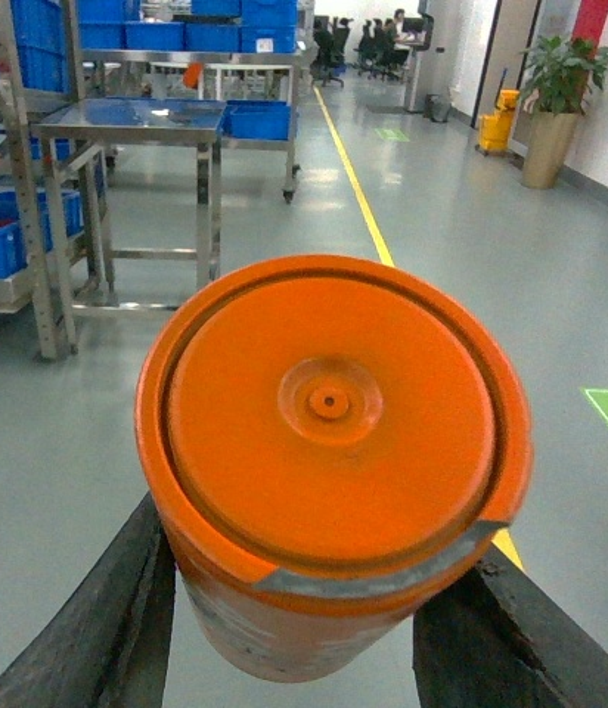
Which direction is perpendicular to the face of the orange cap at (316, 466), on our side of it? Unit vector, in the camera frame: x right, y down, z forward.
(0.11, -0.36, -0.93)
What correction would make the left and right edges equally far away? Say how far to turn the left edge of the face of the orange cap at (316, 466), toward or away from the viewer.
turn it away from the viewer by 8 deg
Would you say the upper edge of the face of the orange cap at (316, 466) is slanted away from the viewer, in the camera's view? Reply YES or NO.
YES
